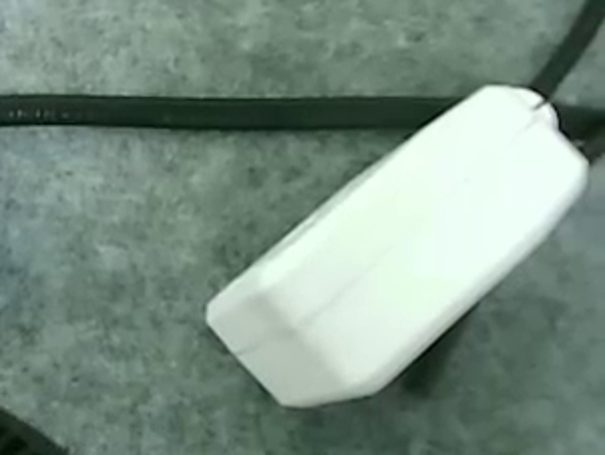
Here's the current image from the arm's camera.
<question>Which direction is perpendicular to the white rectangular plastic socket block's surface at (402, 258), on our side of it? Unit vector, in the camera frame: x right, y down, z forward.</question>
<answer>x=0.32, y=-0.21, z=-0.92</answer>
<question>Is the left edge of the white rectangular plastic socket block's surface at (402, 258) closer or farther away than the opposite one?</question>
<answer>closer</answer>
